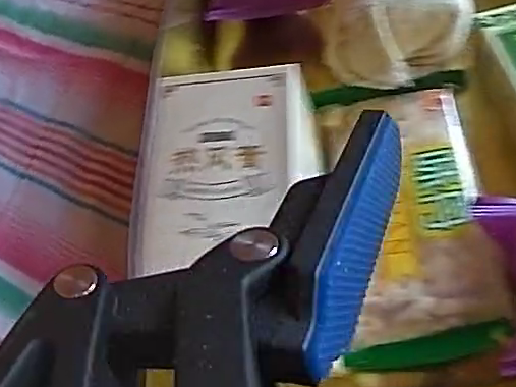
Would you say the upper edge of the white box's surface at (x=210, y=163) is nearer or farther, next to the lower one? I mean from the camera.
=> Farther
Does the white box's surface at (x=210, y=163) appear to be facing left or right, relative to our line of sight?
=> Left
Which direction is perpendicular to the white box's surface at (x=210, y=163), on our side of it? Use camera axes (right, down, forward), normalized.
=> (-0.29, -0.41, -0.86)
